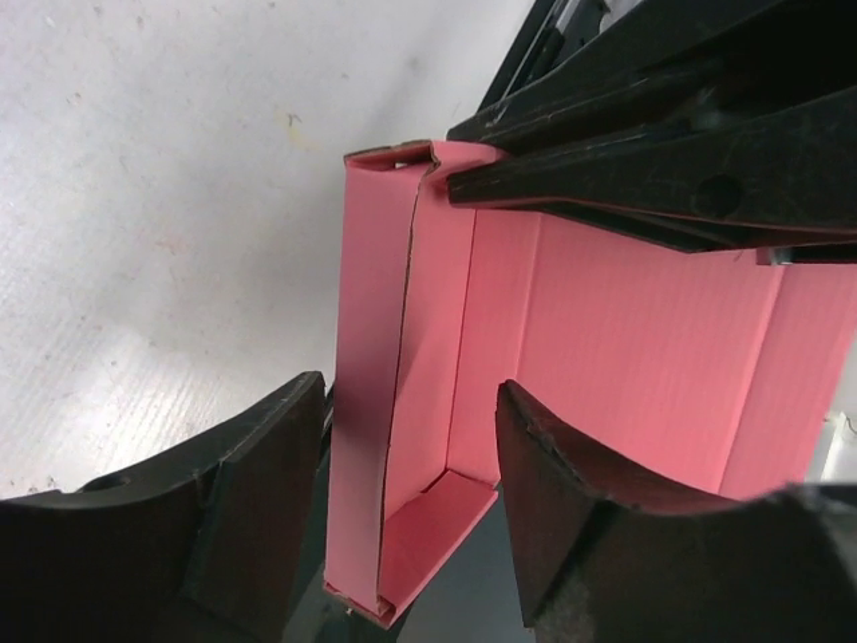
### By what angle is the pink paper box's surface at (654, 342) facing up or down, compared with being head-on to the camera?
down by 12 degrees

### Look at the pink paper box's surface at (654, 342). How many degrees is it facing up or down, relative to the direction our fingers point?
up by 39 degrees

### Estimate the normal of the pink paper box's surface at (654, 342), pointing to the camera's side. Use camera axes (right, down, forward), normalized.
x=-0.40, y=0.17, z=-0.90

